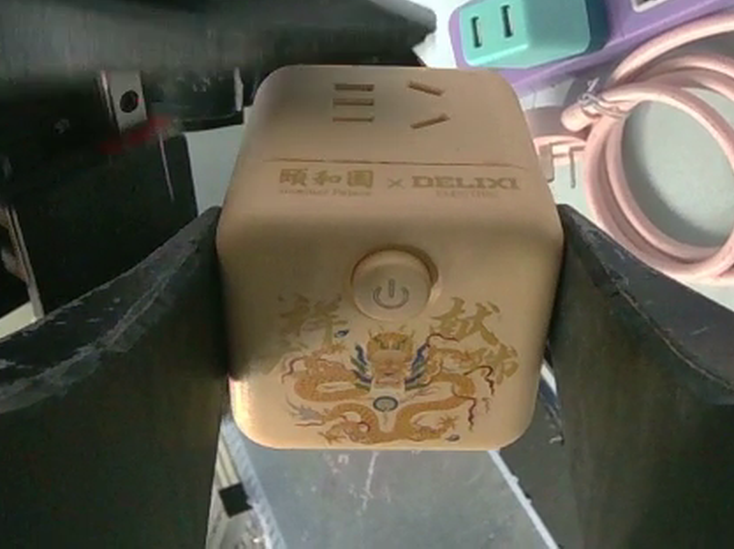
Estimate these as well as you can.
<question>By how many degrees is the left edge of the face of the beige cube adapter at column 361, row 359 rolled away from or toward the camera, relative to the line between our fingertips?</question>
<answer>toward by 1°</answer>
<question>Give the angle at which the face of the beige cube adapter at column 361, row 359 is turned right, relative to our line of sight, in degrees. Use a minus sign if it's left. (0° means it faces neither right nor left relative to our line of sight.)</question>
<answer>-1</answer>
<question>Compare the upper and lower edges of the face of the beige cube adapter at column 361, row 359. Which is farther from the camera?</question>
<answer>lower</answer>
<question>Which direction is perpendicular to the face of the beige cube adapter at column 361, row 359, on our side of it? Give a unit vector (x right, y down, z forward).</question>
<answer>[-0.01, 0.56, -0.83]</answer>
